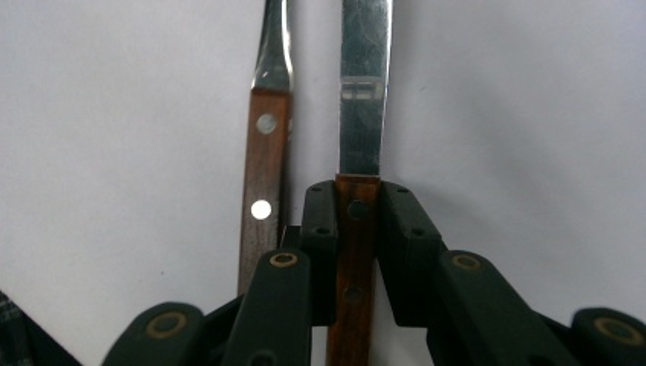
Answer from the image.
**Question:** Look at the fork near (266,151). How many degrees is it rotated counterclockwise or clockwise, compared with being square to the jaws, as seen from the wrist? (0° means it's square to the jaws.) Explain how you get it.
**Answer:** Ends: upper (280,0); lower (253,294)
Axis, lower to upper (right, down, forward): [0.10, -0.99, -0.08]
Fingers: [-0.01, -0.31, 0.95]
Result: CW by 6°.

